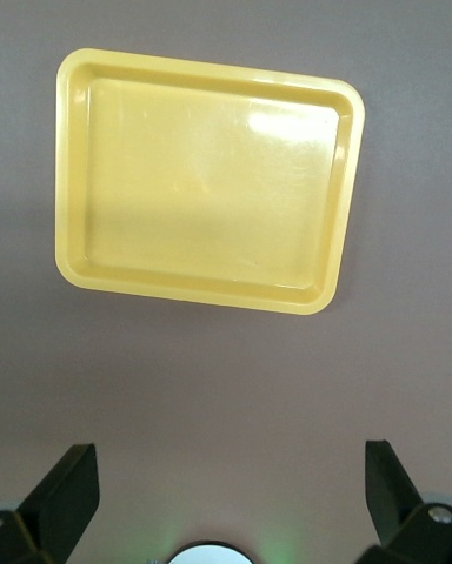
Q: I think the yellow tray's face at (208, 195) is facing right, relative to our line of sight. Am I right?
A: No.
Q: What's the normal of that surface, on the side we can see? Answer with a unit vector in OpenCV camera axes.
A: x=-0.11, y=0.25, z=-0.96
